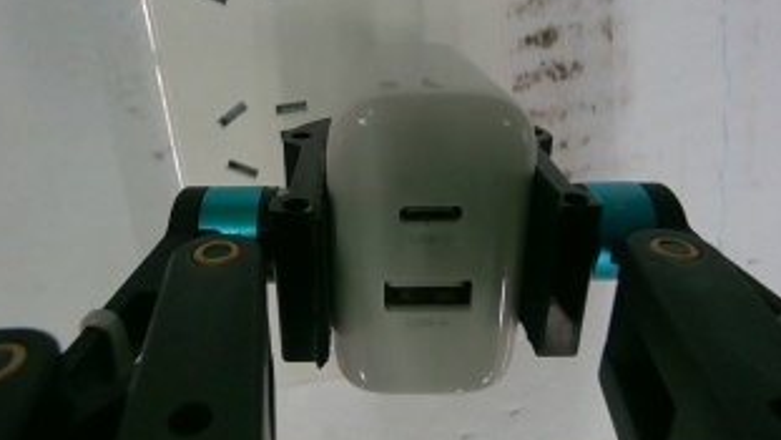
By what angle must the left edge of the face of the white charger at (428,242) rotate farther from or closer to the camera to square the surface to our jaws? 0°.
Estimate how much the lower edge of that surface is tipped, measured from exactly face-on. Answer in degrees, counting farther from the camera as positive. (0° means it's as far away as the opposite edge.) 26
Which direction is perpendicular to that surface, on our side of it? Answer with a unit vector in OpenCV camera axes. (0.06, 0.40, -0.91)
